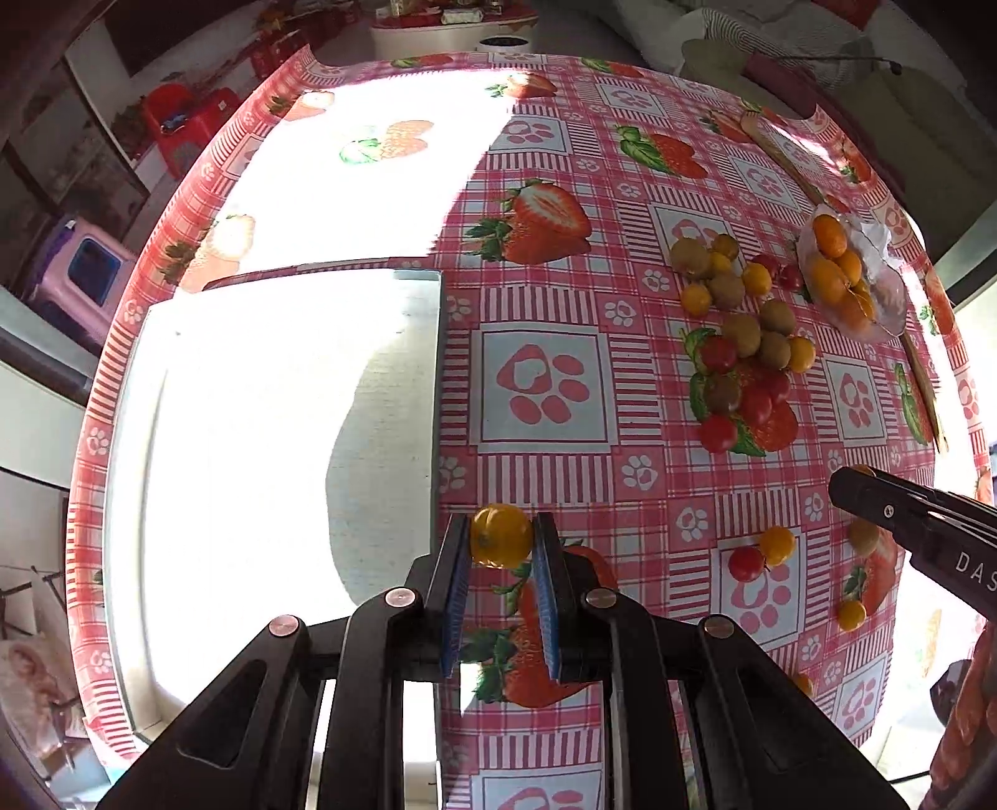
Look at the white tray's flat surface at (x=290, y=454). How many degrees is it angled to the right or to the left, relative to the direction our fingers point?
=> 1° right.
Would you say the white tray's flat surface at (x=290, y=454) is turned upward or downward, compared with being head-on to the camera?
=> Up.
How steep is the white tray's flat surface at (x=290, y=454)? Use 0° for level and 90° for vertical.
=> 1°.
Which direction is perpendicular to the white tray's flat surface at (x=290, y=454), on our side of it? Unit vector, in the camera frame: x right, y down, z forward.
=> [0.03, -0.33, -0.94]
